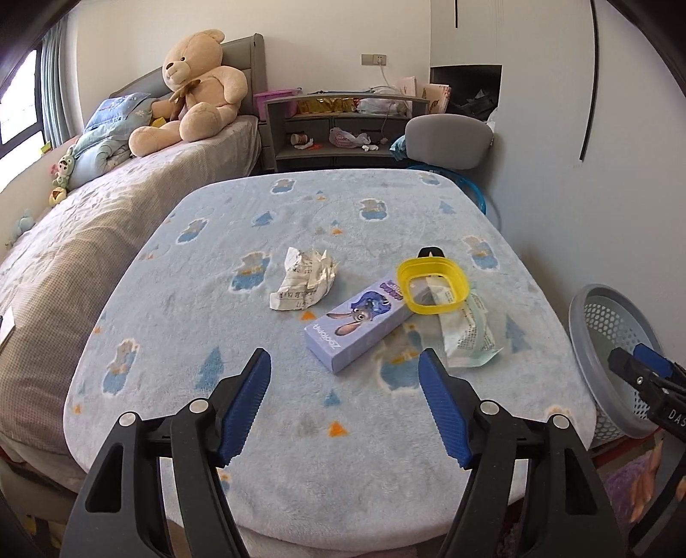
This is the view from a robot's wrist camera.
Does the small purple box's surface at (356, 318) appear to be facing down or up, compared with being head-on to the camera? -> Up.
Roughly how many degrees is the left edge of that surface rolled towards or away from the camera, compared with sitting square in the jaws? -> 2 degrees away.
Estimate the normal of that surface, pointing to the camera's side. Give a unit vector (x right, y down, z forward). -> x=-0.02, y=-0.74, z=-0.67
